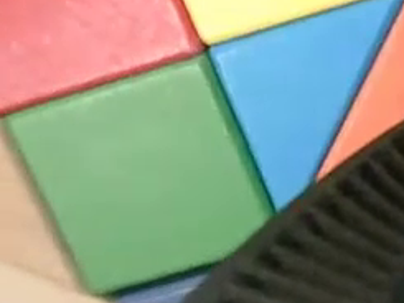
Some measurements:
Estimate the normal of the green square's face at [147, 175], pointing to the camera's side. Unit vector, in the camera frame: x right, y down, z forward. (-0.38, 0.42, -0.82)
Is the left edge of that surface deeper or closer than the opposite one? Deeper
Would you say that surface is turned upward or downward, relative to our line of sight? Downward
